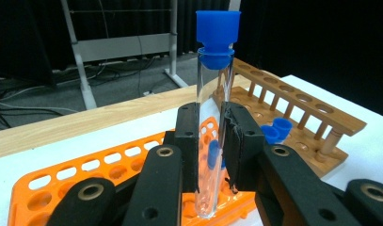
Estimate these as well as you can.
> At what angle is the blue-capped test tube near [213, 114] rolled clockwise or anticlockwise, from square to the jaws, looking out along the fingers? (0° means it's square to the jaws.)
0 degrees
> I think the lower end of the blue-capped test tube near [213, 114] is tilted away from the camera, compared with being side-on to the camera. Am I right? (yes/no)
yes
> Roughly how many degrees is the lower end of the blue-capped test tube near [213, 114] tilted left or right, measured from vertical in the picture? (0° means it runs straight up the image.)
left by 3 degrees
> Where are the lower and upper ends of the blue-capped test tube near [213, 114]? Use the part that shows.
[208, 217] and [217, 11]
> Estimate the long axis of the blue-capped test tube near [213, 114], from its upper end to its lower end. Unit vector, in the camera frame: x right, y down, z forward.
(0.01, 0.90, 0.44)
